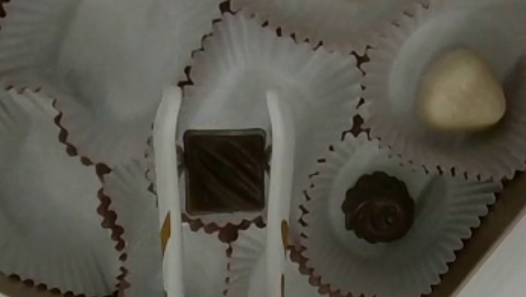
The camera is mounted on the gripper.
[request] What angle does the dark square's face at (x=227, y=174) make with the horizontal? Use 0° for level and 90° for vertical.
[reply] 10°
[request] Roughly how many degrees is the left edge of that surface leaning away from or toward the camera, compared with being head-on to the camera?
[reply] 1° toward
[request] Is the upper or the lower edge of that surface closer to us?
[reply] upper
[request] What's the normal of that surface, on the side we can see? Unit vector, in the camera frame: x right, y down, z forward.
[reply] x=0.07, y=0.30, z=-0.95
